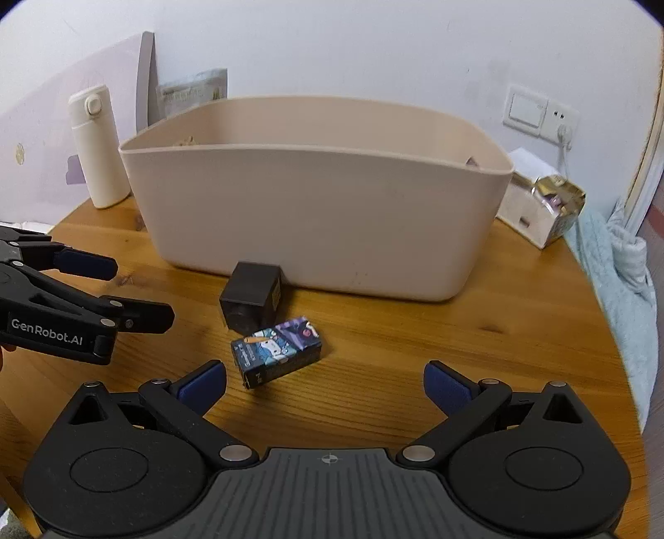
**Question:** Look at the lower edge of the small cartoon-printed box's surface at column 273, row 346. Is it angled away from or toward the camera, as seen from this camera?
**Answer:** Toward

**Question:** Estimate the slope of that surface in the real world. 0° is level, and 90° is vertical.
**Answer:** 2 degrees

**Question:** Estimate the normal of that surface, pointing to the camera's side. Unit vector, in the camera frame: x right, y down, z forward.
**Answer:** [0.04, -0.75, -0.66]

